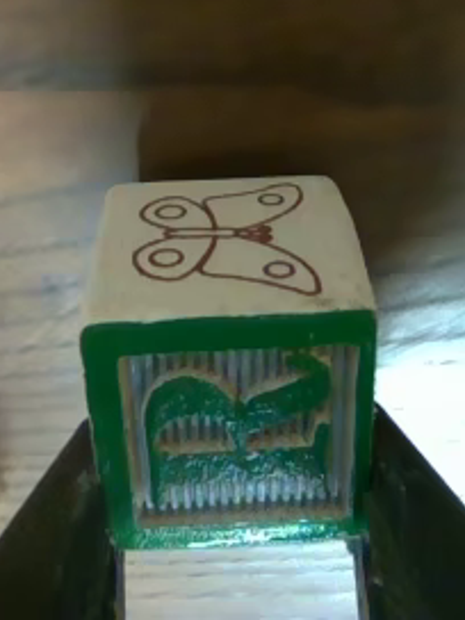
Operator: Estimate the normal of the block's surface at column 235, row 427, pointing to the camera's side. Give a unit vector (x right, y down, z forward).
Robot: (0.02, 0.41, -0.91)
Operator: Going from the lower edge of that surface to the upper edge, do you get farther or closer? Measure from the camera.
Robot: Closer
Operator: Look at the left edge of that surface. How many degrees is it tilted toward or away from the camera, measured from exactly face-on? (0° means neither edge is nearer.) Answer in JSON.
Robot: {"direction": "toward", "degrees": 2}
